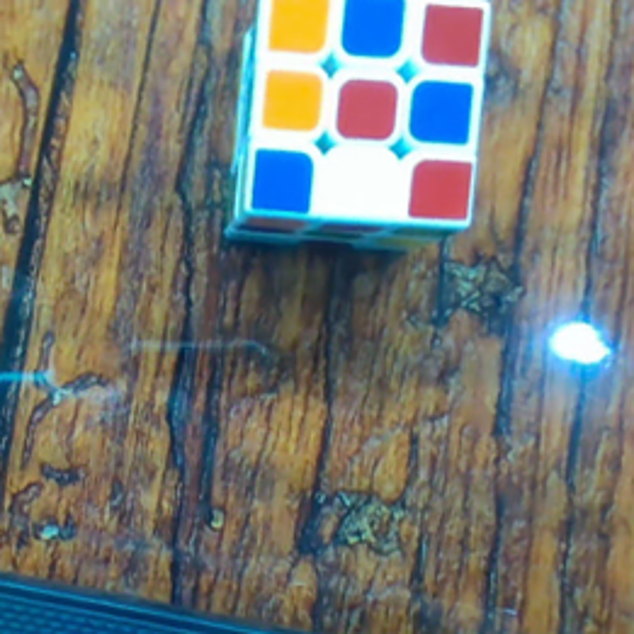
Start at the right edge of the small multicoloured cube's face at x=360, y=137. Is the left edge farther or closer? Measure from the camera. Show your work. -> Normal (right, down, forward): x=0.17, y=-0.03, z=-0.99
Result: Closer.
